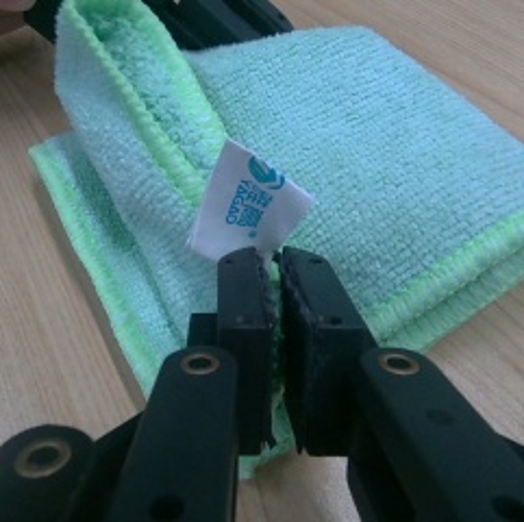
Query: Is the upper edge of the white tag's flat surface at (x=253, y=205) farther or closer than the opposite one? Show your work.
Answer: Normal (right, down, forward): (-0.19, 0.61, -0.77)
Result: Closer
